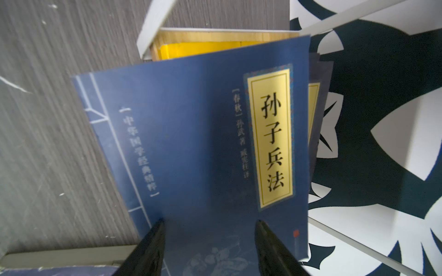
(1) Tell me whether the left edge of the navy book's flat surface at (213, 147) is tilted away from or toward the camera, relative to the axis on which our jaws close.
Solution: toward
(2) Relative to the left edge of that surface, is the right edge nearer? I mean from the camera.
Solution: no
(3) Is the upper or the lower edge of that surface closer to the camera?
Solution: upper
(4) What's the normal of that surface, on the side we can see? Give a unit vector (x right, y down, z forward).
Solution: [0.36, 0.22, -0.91]
